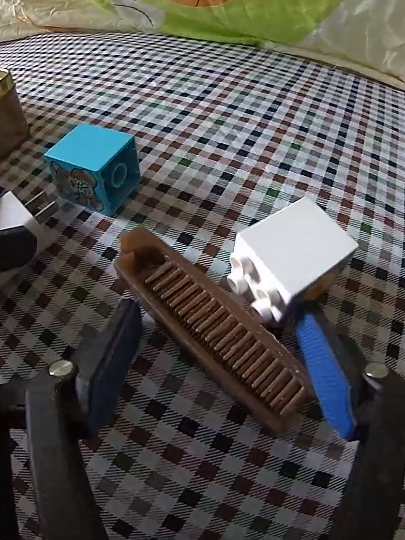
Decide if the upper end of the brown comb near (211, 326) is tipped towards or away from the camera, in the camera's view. Away
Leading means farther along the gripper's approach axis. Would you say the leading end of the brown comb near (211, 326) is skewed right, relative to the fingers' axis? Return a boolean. False
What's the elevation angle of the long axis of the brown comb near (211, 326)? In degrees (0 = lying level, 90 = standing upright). 0 degrees
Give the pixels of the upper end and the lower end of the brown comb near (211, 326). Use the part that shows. (124, 232) and (303, 413)
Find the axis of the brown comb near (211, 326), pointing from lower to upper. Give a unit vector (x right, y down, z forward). x=-0.66, y=-0.65, z=0.38
